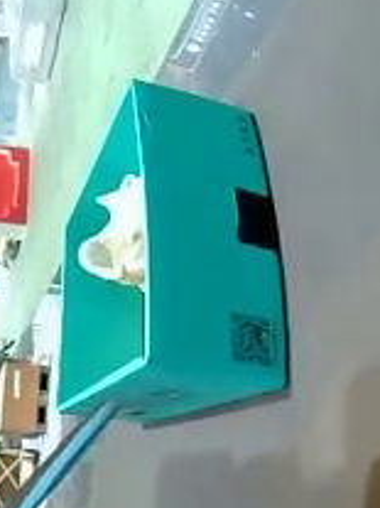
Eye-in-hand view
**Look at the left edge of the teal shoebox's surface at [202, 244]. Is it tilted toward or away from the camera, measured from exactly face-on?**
Toward

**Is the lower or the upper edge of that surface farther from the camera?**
Upper

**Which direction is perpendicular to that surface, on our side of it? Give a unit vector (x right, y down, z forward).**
(0.43, -0.39, -0.81)

